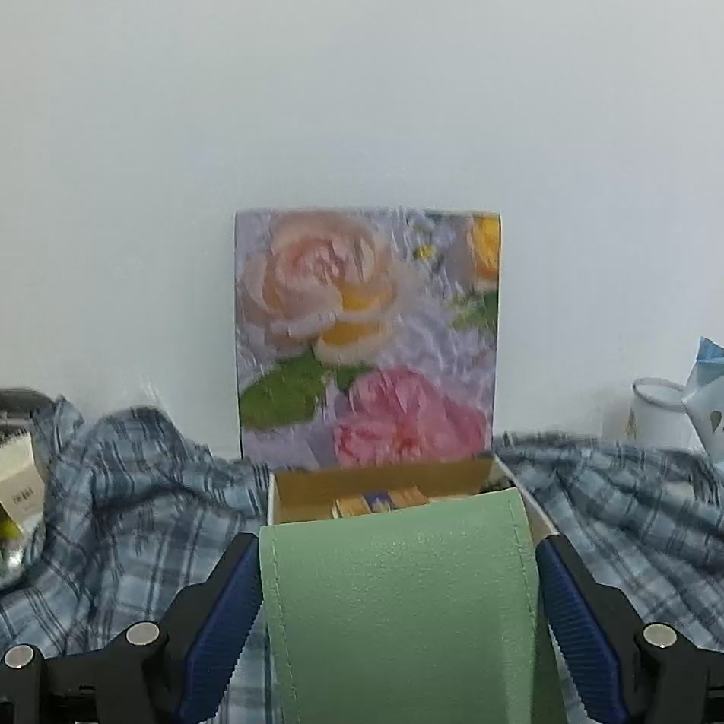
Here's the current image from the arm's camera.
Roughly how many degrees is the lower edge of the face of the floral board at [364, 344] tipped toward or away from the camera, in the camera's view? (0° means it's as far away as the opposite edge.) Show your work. Normal (right, down, forward): x=0.02, y=0.11, z=-0.99
Result: 4 degrees away.
